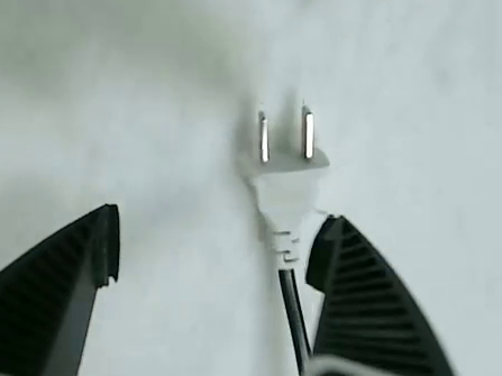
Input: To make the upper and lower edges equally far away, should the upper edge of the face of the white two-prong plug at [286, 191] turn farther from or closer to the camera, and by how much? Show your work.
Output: Normal (right, down, forward): (0.14, 0.46, -0.88)
Result: turn it farther from the camera by 28 degrees
